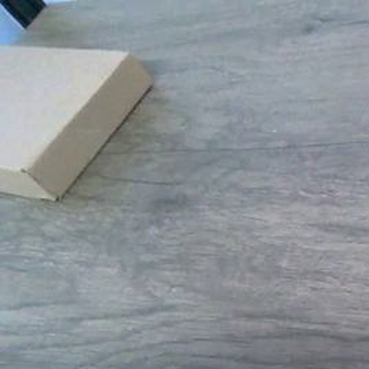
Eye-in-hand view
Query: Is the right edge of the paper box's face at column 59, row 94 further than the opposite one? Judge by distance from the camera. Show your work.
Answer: Normal (right, down, forward): [-0.54, -0.64, -0.55]
Result: no
